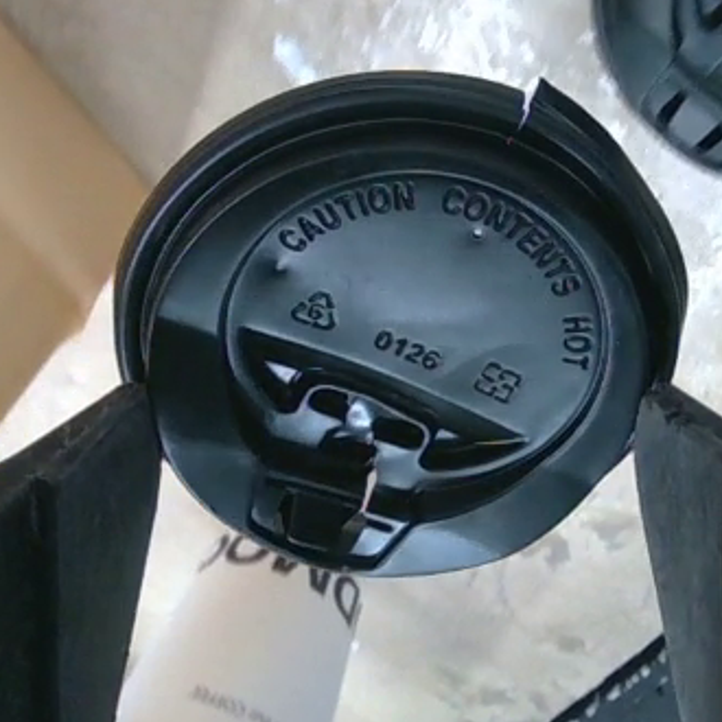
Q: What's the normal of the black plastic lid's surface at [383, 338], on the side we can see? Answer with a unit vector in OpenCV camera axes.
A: x=-0.10, y=0.50, z=-0.86
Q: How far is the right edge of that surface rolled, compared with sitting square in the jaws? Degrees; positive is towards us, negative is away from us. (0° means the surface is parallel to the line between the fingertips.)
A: 3
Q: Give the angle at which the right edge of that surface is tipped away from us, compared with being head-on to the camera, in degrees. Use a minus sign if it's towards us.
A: -5
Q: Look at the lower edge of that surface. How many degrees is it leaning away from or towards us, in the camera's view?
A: 29 degrees away
